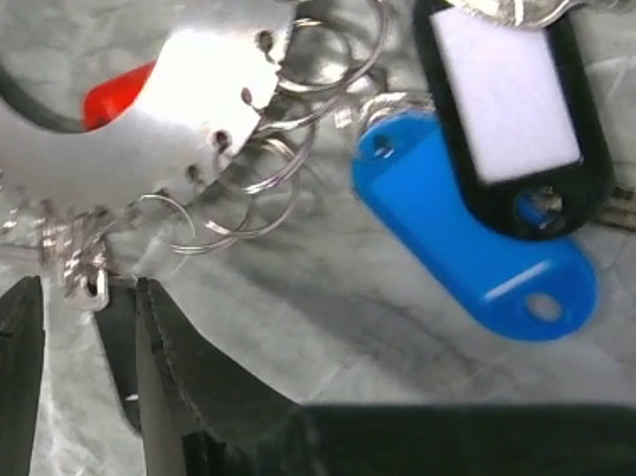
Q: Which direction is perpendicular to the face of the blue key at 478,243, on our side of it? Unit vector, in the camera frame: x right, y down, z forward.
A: x=-0.37, y=0.35, z=-0.86
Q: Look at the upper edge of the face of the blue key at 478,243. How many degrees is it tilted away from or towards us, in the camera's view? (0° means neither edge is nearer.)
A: Towards us by 21°.
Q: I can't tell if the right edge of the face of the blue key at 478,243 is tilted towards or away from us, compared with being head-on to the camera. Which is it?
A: Towards us.
